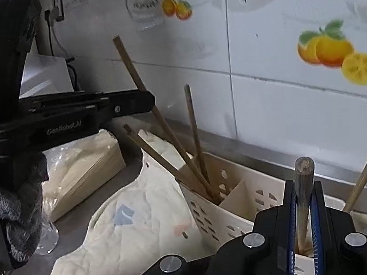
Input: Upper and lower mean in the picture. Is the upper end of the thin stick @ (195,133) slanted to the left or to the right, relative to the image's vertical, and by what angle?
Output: 11 deg to the left.
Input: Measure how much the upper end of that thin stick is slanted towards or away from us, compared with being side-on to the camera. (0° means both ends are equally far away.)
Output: 1 deg towards us.
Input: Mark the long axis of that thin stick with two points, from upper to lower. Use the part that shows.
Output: (186,84) and (205,181)
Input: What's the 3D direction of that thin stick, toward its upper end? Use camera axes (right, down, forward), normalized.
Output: x=-0.20, y=-0.98, z=-0.03
